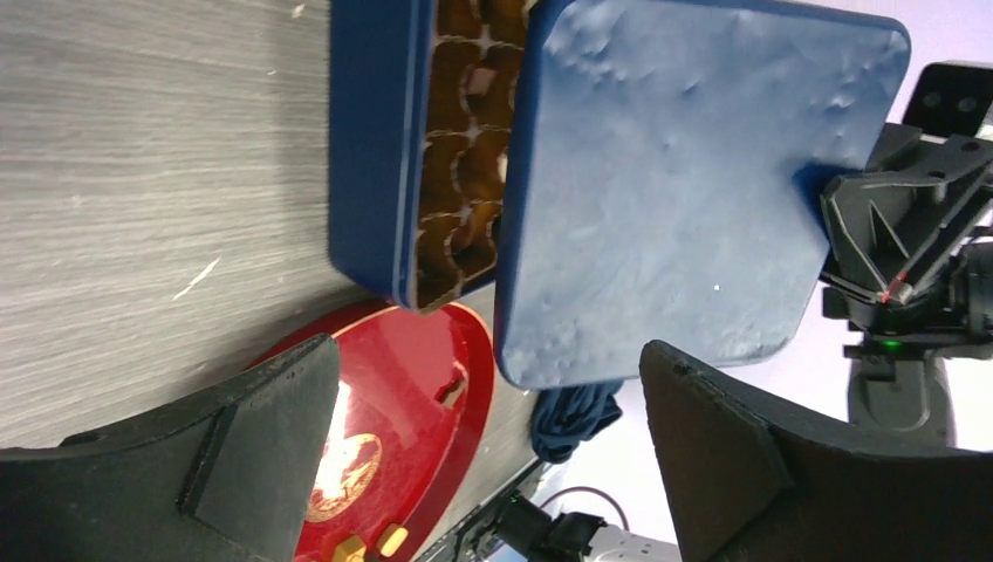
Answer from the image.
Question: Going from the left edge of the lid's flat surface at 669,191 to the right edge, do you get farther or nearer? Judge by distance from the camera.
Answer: Farther.

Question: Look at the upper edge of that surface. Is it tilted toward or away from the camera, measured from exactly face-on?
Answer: Toward the camera.

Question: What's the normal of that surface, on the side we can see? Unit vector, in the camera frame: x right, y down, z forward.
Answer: x=0.33, y=0.47, z=-0.82

